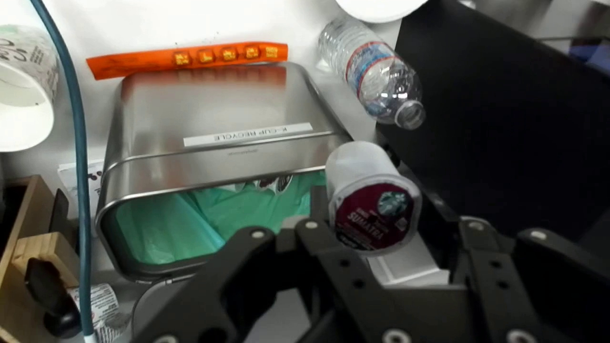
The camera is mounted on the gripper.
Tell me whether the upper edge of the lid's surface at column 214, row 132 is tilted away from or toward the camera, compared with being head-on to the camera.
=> away from the camera
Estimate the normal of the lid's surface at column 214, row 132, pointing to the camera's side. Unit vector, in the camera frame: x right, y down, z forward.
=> [0.06, -0.74, -0.67]
